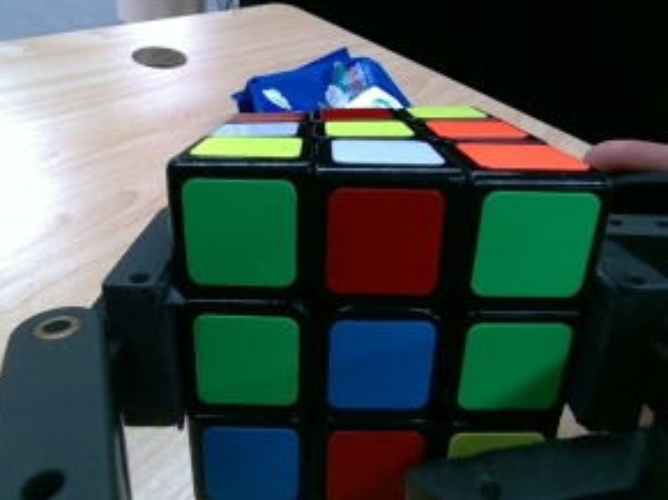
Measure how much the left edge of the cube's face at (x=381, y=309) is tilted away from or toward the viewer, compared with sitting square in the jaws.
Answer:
3 degrees away from the viewer
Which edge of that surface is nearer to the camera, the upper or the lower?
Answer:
The upper edge
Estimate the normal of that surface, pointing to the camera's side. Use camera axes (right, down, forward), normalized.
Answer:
x=0.00, y=0.33, z=-0.94
